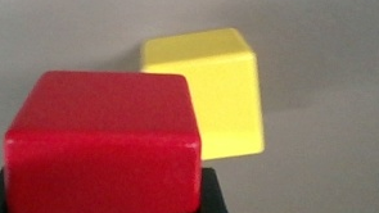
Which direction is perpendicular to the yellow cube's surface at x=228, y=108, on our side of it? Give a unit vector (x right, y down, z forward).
(0.06, 0.34, -0.94)
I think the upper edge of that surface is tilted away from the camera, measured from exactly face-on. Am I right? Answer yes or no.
no
